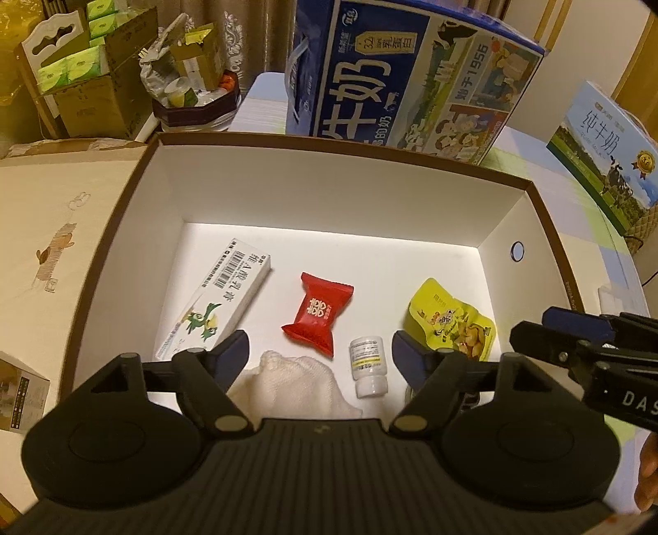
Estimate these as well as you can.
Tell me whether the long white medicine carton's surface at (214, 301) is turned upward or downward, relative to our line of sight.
Upward
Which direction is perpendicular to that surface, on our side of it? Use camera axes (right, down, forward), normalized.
x=0.16, y=-0.49, z=-0.86
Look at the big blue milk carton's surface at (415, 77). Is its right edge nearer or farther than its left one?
Farther
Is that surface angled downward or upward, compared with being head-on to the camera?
Downward
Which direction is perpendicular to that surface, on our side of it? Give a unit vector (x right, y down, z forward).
x=0.29, y=0.86, z=-0.42
